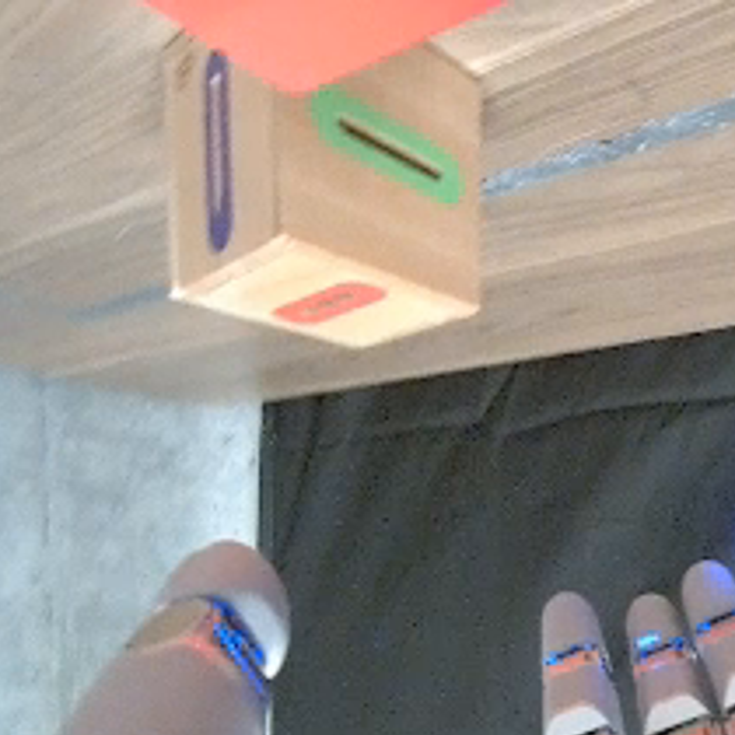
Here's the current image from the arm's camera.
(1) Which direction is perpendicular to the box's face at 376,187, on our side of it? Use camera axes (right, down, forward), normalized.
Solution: x=0.42, y=-0.19, z=-0.89
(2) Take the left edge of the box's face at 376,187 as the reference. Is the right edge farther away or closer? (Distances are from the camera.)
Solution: farther away
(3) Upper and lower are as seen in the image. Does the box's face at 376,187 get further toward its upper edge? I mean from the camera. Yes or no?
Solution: yes
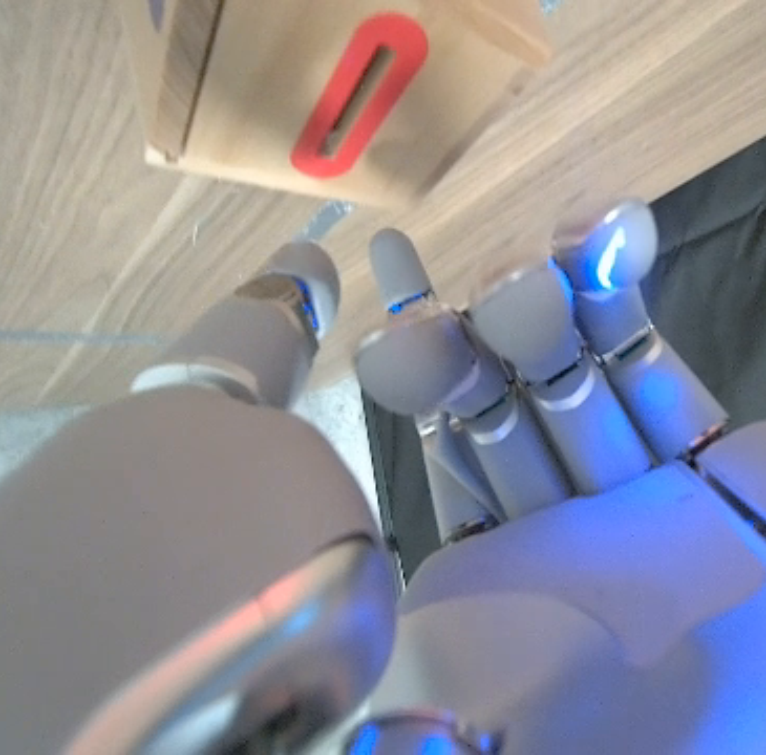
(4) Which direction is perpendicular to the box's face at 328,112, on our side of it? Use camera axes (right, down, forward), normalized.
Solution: x=0.21, y=0.95, z=-0.23
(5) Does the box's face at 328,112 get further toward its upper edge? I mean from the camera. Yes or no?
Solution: no
